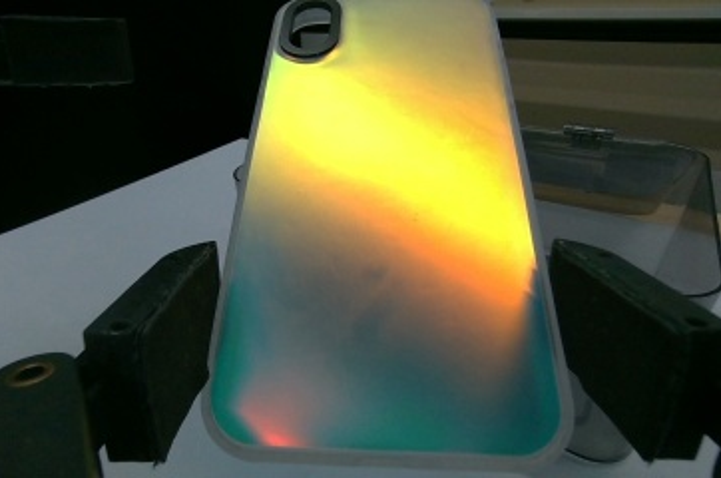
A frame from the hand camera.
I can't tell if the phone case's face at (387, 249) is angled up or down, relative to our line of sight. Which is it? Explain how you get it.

Normal (right, down, forward): (0.00, -0.43, -0.90)
Result: Up.

